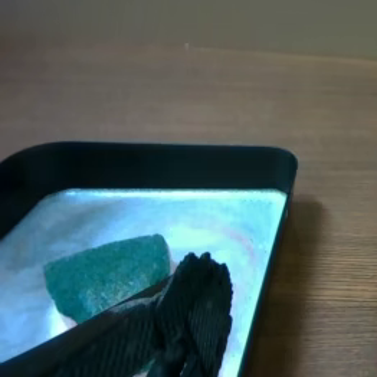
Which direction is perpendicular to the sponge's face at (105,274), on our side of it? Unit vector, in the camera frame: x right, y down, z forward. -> x=-0.17, y=-0.79, z=-0.59
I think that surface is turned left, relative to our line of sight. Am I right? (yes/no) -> yes
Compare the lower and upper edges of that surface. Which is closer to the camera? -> lower
